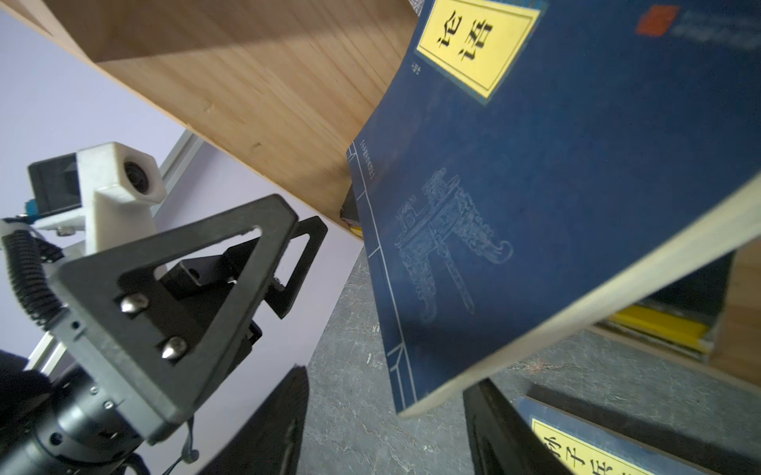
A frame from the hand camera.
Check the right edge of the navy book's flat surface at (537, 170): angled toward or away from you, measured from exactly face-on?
Toward me.
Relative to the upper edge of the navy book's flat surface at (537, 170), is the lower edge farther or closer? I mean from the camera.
Closer.
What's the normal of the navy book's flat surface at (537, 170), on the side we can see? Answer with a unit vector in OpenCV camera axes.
(-0.85, -0.24, -0.47)
